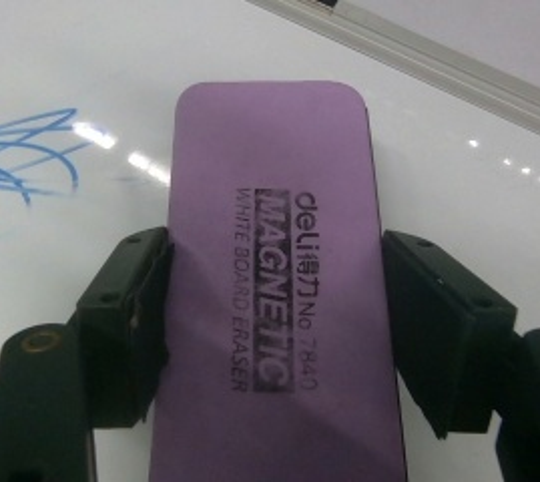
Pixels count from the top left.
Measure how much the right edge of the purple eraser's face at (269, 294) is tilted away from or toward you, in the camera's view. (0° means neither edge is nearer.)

away by 3 degrees

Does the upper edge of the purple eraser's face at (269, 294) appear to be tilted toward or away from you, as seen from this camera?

away

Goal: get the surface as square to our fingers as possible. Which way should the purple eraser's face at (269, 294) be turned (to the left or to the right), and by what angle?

turn it right by 3 degrees

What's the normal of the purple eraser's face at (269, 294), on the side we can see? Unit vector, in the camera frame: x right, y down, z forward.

x=0.05, y=-0.29, z=-0.96

